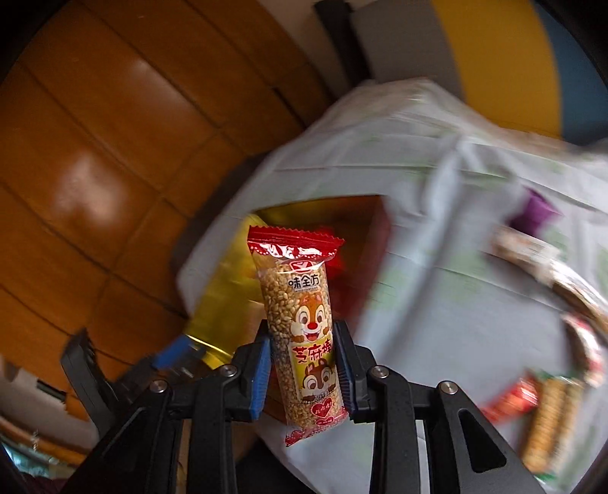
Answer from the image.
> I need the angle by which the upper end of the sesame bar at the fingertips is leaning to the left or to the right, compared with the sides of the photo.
7° to the left
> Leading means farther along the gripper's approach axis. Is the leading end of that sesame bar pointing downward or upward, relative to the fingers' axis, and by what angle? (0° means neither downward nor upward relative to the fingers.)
70° upward
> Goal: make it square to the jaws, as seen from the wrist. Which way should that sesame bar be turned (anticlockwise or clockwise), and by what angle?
turn it 7° clockwise
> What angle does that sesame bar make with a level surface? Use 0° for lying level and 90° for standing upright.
31°
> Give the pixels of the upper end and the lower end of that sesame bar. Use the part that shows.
(289, 220) and (316, 443)
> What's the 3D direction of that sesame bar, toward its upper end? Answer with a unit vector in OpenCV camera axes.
(-0.12, -0.98, 0.16)
